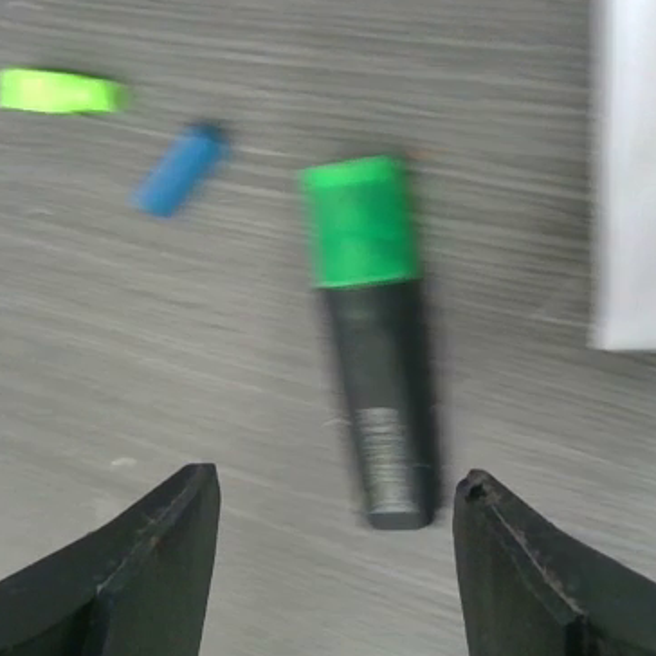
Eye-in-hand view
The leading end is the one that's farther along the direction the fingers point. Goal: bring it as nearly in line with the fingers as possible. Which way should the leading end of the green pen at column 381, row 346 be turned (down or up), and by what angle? turn it 55 degrees down
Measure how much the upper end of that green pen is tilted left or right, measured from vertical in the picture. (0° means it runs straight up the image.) 10 degrees left
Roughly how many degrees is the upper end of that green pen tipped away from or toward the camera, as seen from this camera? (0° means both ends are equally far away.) 13 degrees toward
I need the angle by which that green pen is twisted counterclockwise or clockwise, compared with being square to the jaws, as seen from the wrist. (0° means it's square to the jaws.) 13 degrees counterclockwise
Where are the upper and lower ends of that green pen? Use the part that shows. column 347, row 160 and column 414, row 528
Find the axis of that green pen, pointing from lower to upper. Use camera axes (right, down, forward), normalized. x=-0.19, y=-0.97, z=-0.18
